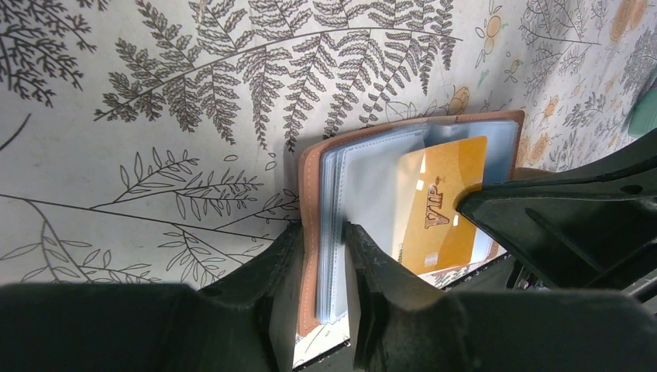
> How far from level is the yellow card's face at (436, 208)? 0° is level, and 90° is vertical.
18 degrees
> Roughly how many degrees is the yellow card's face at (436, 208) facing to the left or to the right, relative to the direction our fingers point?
Right by 21 degrees
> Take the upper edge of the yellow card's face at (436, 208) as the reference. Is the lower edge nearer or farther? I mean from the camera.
Farther
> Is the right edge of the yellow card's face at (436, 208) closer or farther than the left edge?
Farther
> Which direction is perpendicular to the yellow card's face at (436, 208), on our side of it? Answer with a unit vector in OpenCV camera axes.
x=0.32, y=0.42, z=-0.85
